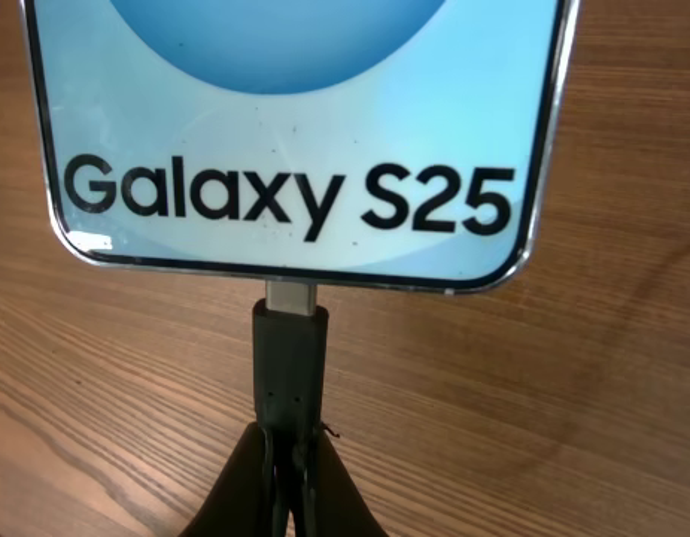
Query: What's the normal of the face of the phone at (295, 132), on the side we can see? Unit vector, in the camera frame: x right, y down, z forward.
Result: x=-0.04, y=0.28, z=-0.96
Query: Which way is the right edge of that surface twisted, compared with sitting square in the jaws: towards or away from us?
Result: towards us
